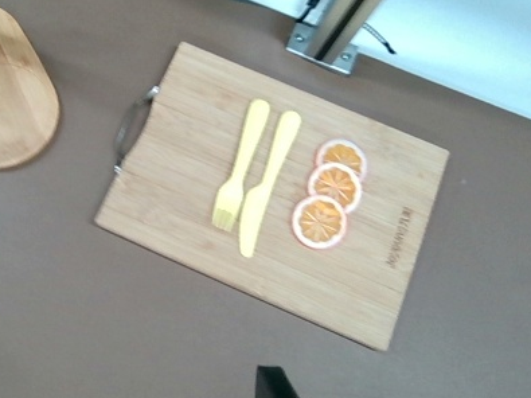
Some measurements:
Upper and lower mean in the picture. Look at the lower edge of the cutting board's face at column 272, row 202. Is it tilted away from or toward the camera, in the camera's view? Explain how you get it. Normal (right, down, forward): x=0.25, y=-0.24, z=-0.94
Result: Toward.
